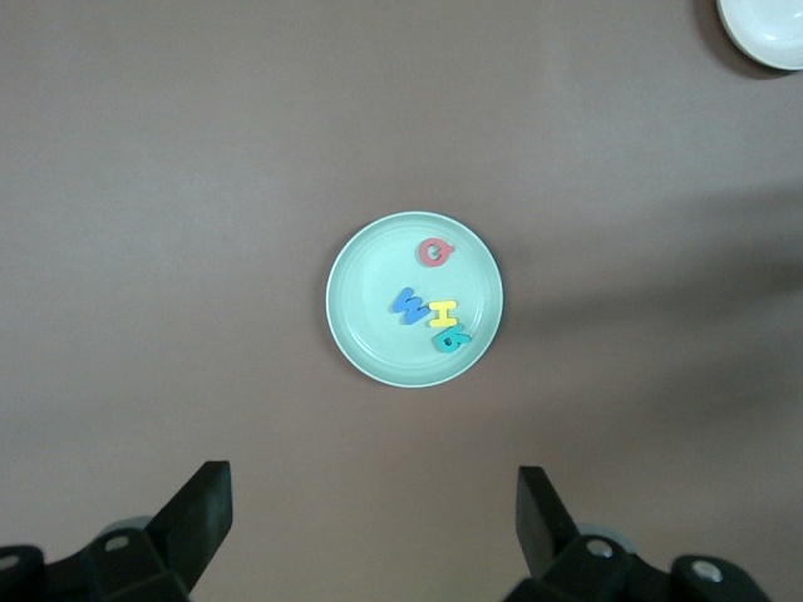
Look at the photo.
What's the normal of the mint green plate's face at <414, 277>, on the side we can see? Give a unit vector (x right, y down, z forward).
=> (0.05, 0.13, -0.99)
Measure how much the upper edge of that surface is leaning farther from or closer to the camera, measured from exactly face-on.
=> 5° closer to the camera
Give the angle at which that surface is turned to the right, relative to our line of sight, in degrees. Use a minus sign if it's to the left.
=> 4
